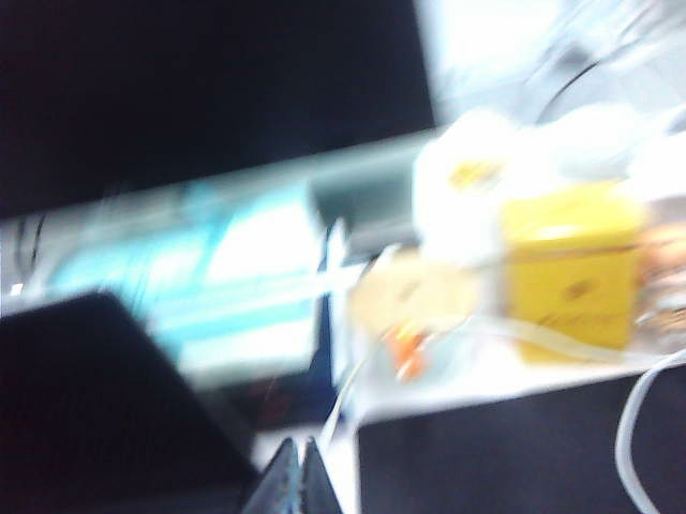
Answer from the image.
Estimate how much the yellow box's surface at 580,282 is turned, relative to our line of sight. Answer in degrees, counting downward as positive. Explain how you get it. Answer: Normal (right, down, forward): (-0.20, 0.63, -0.75)
Result: 42
